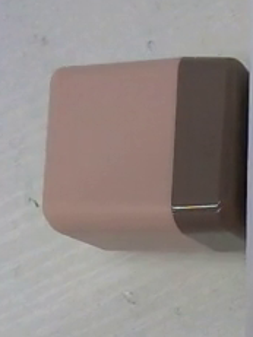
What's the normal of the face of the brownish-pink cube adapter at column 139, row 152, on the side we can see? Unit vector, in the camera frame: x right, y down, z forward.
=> x=-0.57, y=-0.27, z=-0.78
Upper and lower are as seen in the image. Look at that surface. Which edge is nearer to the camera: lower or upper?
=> The lower edge
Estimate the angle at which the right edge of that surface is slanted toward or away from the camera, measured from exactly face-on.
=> Toward the camera by 35°
